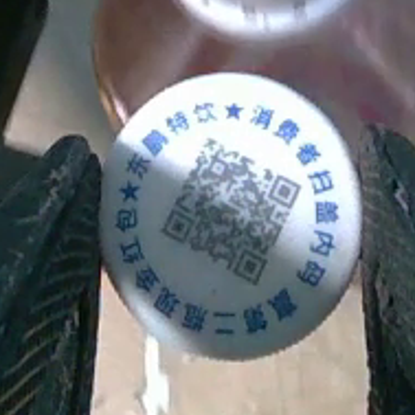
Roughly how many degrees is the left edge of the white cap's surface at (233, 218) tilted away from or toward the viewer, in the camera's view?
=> 3° away from the viewer.
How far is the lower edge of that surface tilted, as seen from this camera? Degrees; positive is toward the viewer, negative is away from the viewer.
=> 1
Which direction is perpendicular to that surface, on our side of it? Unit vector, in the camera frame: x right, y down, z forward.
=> x=-0.09, y=-0.03, z=-1.00
